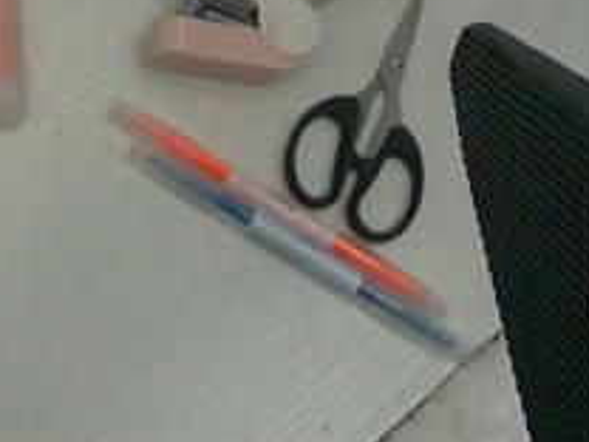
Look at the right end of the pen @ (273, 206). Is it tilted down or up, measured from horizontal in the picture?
Down.
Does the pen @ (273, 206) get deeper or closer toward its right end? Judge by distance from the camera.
Deeper.
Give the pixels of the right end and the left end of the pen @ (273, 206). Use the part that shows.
(445, 310) and (112, 108)
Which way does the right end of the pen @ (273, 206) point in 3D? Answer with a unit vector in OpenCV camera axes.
x=0.85, y=0.49, z=0.18
